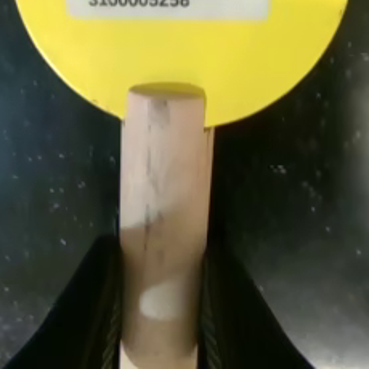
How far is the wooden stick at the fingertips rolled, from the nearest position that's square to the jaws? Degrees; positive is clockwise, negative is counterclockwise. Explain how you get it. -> Ends: upper (166, 91); lower (157, 368)
Axis, lower to upper (right, down, forward): (0.04, -0.95, -0.31)
Fingers: (-0.02, -0.63, 0.78)
Result: 0
